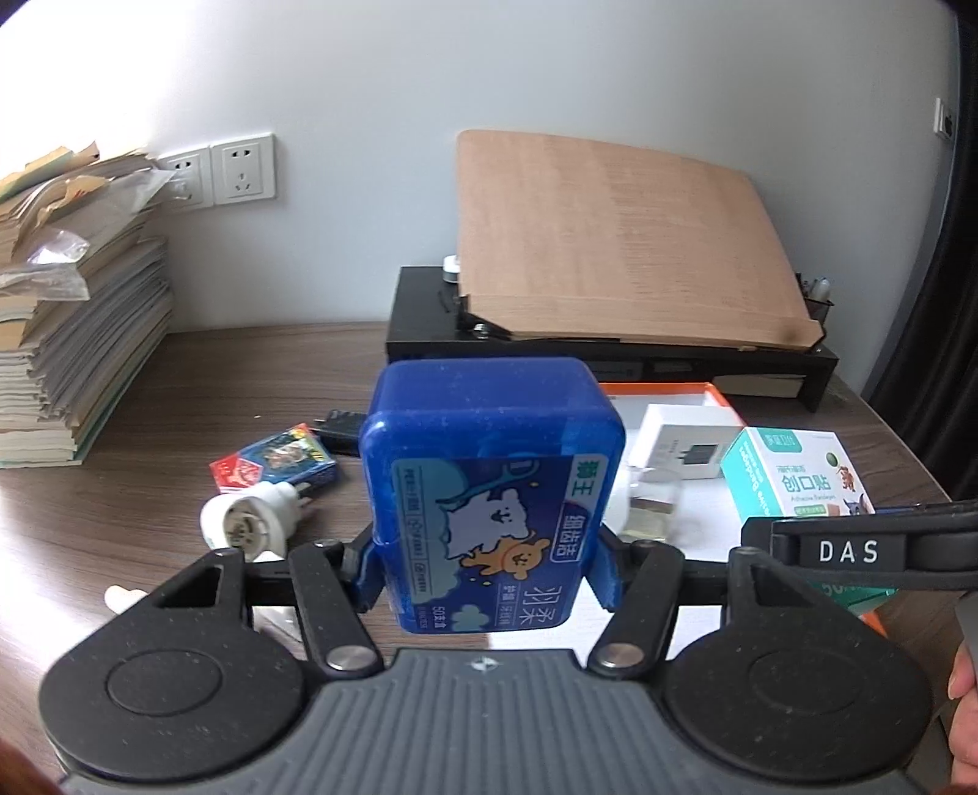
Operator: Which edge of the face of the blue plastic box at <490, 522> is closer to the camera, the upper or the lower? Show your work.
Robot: Normal (right, down, forward): (0.10, 0.49, -0.86)
Result: The upper edge.
